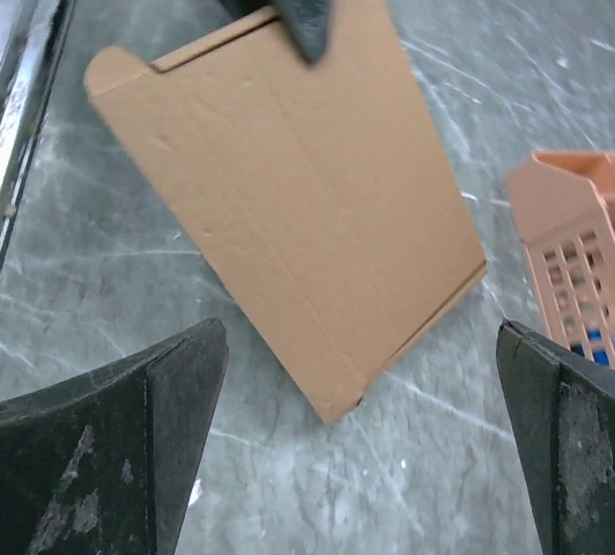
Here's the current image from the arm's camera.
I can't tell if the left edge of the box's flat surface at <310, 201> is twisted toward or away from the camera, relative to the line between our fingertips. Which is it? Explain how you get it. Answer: Normal (right, down, forward): (0.46, 0.08, -0.88)
Line between the fingertips: (0.99, 0.01, -0.15)
Result: toward
